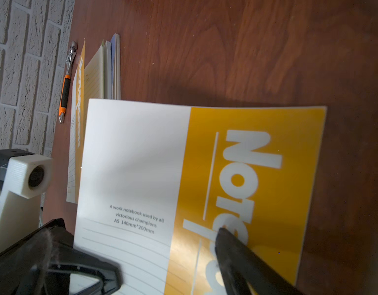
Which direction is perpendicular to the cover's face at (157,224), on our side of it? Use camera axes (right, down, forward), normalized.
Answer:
(-0.07, 0.05, -1.00)
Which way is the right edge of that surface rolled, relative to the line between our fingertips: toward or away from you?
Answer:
Toward me.
